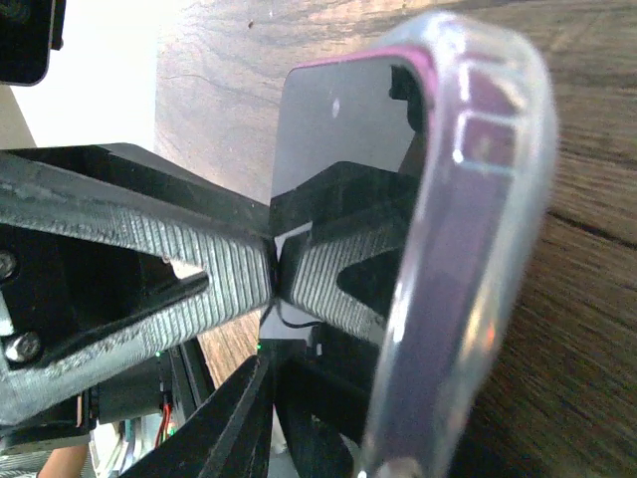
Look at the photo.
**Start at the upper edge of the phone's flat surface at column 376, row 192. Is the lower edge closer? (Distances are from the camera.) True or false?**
True.

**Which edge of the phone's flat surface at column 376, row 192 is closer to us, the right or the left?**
The right edge.

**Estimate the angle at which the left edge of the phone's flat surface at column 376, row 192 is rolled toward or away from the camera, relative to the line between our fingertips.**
Away from the camera by 52 deg.

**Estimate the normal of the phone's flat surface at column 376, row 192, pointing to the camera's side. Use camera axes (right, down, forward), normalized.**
(-0.79, -0.11, -0.60)

